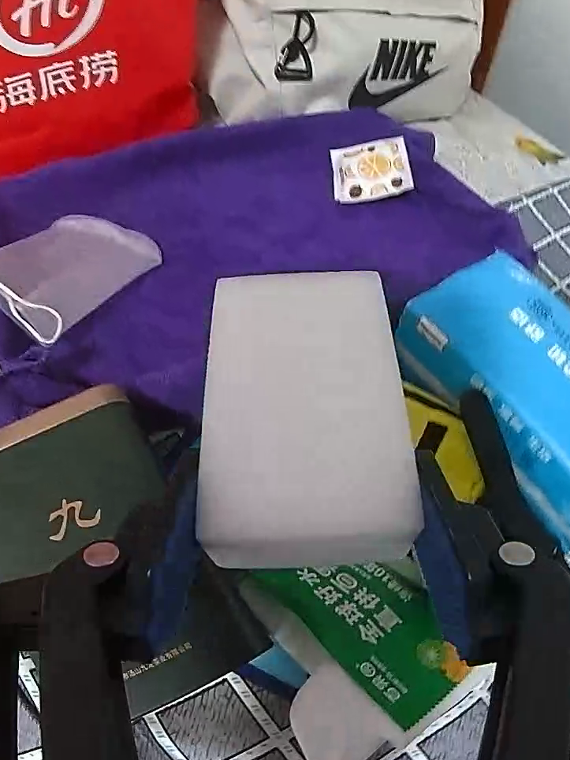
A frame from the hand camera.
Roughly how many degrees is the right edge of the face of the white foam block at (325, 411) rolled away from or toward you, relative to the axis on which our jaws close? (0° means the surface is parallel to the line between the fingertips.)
3° away
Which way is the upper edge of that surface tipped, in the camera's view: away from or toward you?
away
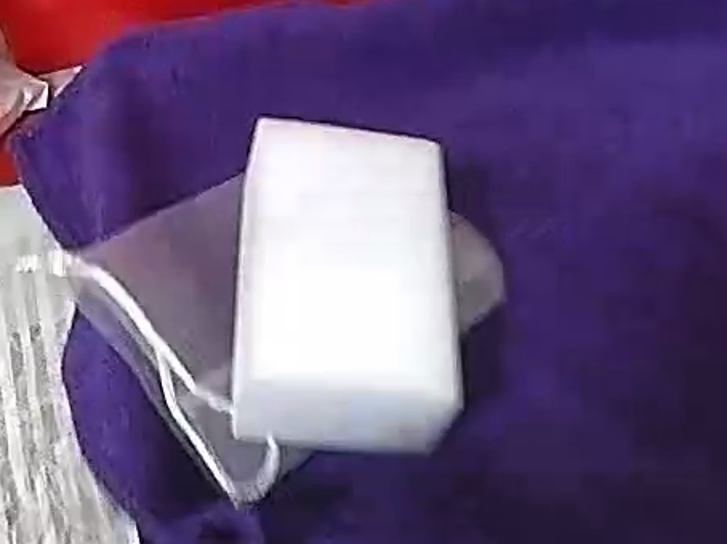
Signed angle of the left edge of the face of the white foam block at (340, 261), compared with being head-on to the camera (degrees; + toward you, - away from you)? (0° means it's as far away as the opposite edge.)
12
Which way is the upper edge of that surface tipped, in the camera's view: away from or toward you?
away
